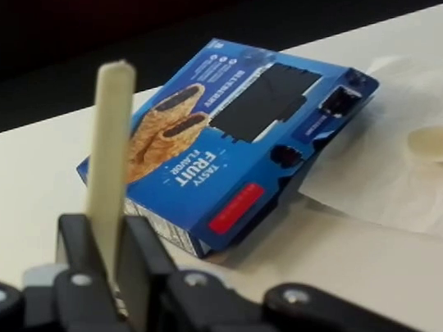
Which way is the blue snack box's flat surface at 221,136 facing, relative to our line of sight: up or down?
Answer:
up
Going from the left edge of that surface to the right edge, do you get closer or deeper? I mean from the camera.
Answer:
closer
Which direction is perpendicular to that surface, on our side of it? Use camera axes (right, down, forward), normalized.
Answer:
[-0.21, -0.66, -0.72]
